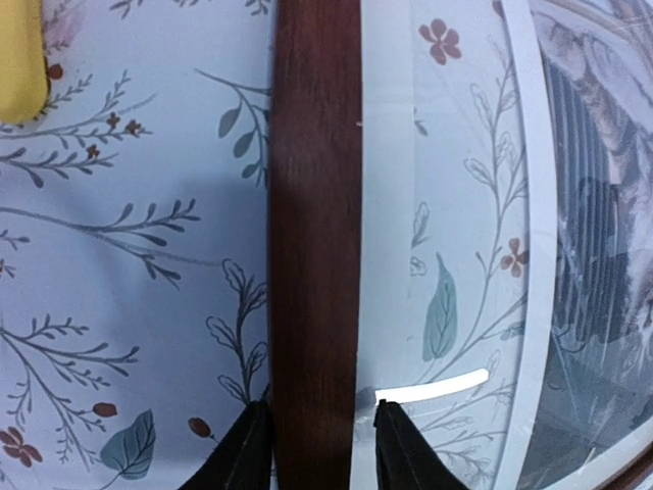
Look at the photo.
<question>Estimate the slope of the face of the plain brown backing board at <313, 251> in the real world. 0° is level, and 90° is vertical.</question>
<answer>4°.</answer>
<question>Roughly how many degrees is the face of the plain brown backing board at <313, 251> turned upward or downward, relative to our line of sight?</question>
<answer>Downward by 5°.</answer>
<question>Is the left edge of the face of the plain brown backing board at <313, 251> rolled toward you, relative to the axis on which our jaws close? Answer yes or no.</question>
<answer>Yes.</answer>
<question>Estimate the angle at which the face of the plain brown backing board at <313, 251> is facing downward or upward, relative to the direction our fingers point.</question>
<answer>Upward by 22°.</answer>
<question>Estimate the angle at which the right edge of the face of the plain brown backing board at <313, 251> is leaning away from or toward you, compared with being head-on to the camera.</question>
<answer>Away from me by 7°.</answer>
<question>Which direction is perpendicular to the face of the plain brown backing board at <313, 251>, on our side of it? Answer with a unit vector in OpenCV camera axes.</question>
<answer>(0.16, 0.07, -0.98)</answer>
